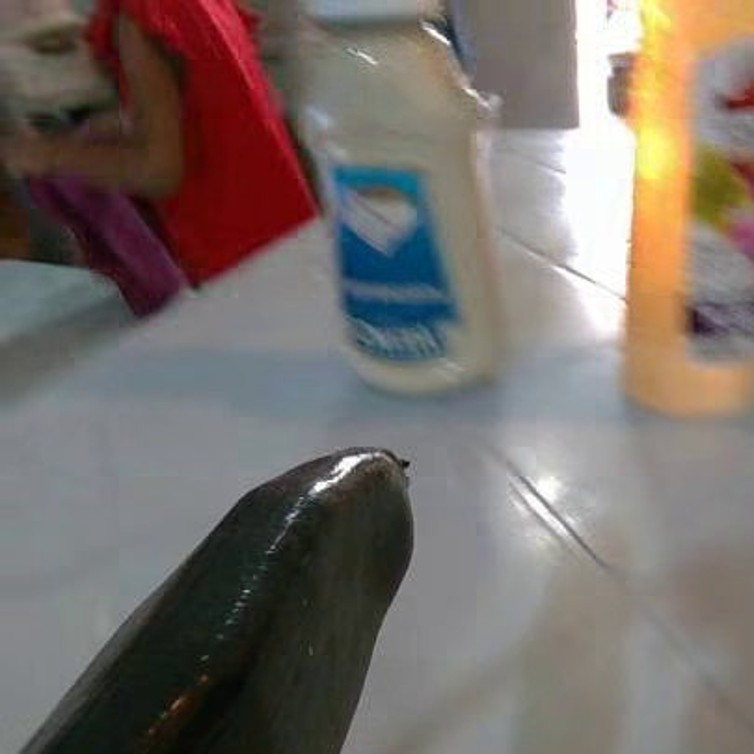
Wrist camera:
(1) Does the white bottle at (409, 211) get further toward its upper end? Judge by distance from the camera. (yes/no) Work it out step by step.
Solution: Ends: upper (367, 3); lower (445, 390)
Axis, lower to upper (right, down, forward): (-0.21, -0.89, -0.41)
Result: no
